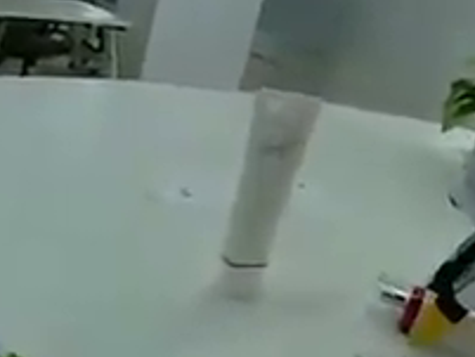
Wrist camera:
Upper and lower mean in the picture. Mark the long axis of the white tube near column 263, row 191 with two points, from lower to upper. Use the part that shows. column 233, row 292 and column 293, row 91
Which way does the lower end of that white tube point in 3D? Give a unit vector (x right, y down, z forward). x=-0.25, y=0.91, z=0.33
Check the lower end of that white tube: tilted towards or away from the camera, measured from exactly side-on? Away
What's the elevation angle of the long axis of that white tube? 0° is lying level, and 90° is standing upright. 88°
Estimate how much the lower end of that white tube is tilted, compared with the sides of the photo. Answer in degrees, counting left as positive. 17
